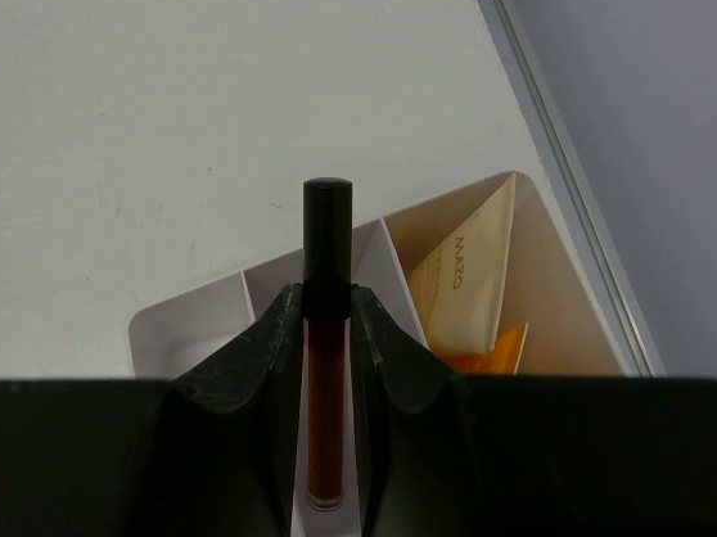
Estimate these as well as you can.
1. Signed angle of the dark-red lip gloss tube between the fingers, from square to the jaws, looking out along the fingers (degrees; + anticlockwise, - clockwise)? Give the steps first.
Ends: upper (331,179); lower (322,510)
Axis, lower to upper (right, down, forward): (0.03, -0.98, -0.18)
Fingers: (-0.03, -0.81, 0.59)
Result: -3
